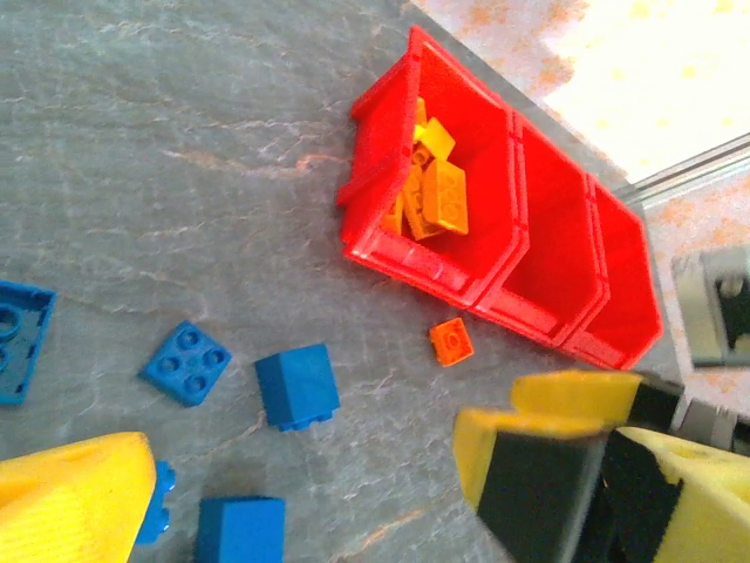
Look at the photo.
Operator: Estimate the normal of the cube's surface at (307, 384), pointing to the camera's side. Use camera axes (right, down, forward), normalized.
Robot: x=0.61, y=-0.29, z=-0.73
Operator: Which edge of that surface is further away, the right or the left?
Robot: Right
